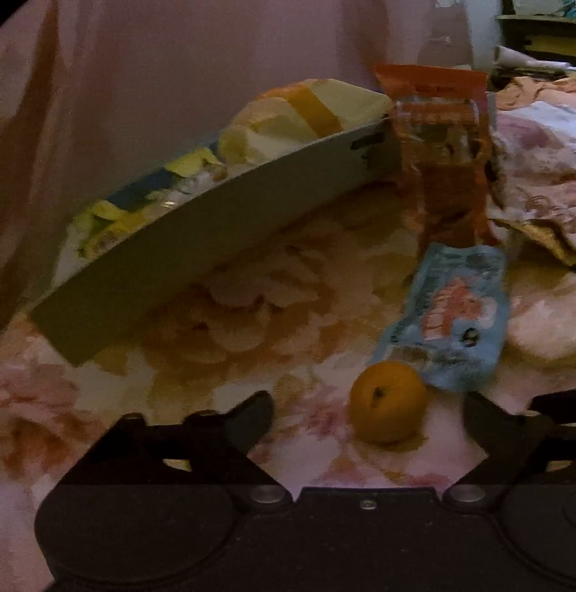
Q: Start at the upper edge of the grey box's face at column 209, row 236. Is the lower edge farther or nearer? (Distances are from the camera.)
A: Farther.
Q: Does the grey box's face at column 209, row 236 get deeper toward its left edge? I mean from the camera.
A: No.
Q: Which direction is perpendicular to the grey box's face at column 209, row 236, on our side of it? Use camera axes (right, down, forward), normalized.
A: [0.55, 0.46, -0.70]
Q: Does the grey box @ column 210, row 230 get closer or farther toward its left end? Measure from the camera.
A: Closer.
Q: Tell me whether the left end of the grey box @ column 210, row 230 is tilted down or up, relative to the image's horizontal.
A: Down.
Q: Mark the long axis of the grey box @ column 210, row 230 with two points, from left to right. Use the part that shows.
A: column 49, row 349 and column 393, row 142
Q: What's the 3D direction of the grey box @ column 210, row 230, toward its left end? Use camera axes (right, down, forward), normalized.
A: [-0.79, 0.54, -0.28]
